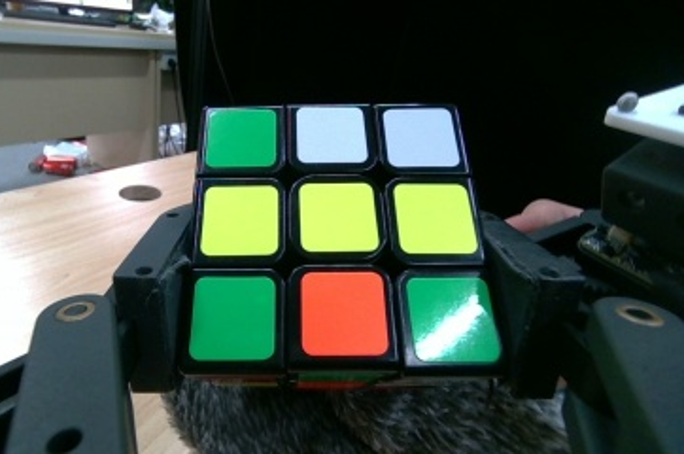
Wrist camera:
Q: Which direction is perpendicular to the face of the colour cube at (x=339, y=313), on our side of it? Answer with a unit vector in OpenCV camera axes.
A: x=0.08, y=-0.38, z=-0.92
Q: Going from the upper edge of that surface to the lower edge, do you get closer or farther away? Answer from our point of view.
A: closer
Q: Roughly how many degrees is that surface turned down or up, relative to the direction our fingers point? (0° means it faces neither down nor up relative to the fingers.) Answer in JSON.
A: {"direction": "up", "degrees": 40}
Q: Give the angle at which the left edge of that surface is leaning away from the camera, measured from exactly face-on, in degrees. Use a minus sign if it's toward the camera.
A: -5
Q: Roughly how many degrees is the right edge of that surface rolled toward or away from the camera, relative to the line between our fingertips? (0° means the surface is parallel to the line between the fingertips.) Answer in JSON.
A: {"direction": "toward", "degrees": 3}
